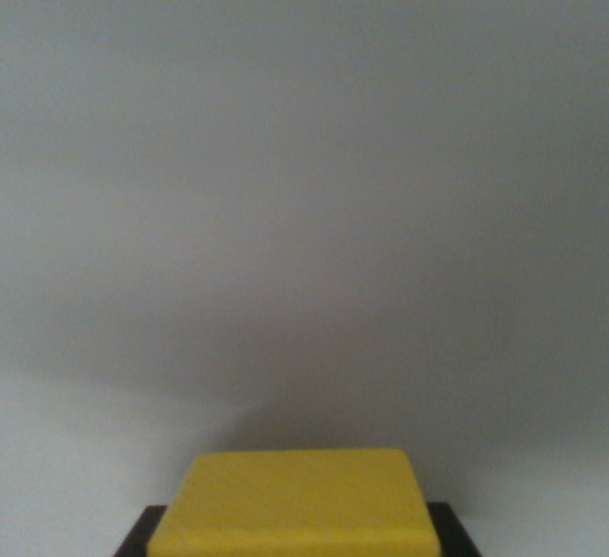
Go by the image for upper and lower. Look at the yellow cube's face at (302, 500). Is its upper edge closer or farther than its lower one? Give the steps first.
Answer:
Normal (right, down, forward): x=-0.04, y=-0.98, z=-0.21
Result: farther
